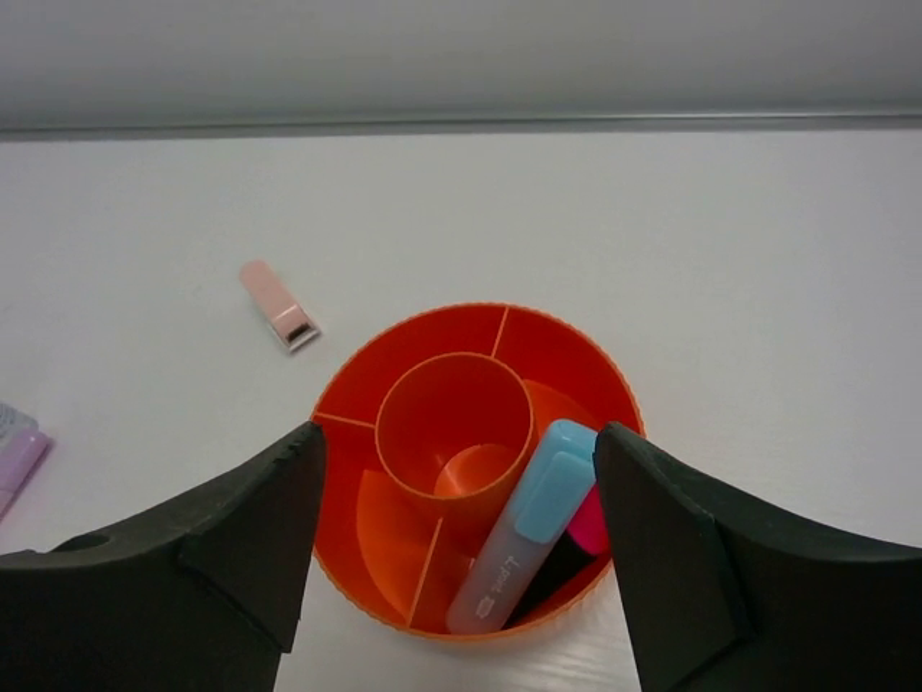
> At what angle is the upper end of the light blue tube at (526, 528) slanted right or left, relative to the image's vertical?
29 degrees right
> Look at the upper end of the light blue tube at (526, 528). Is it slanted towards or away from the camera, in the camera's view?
Towards the camera
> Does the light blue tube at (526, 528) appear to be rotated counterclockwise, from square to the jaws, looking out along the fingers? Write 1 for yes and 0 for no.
0
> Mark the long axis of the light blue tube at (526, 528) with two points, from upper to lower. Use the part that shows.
(583, 424) and (464, 640)
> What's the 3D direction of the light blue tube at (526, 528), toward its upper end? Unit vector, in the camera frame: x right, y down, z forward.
x=0.35, y=-0.85, z=-0.39
